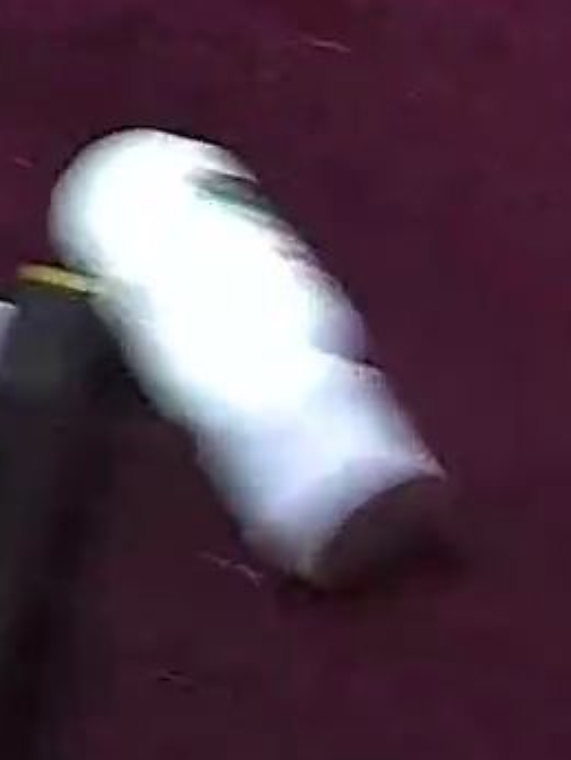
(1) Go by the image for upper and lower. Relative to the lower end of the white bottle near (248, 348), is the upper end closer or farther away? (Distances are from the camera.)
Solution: farther away
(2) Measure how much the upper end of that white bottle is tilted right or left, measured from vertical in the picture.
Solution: left by 33°
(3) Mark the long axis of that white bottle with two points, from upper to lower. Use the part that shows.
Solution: (98, 134) and (379, 573)
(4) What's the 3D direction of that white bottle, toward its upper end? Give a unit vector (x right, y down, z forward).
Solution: [-0.51, -0.74, 0.44]
